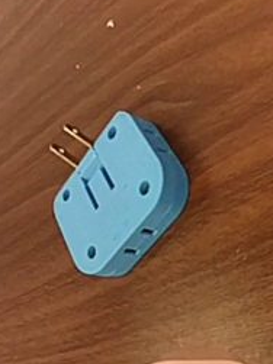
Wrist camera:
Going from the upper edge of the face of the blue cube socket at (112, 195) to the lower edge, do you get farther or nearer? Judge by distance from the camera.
nearer
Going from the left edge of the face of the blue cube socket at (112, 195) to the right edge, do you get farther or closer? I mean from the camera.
closer
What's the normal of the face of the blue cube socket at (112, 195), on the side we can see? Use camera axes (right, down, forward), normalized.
[-0.72, -0.19, -0.67]
